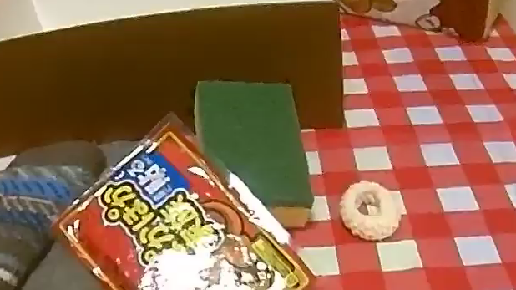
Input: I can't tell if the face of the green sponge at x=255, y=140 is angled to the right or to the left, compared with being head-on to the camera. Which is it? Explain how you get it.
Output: Normal (right, down, forward): x=0.18, y=-0.65, z=-0.74
Result: To the right
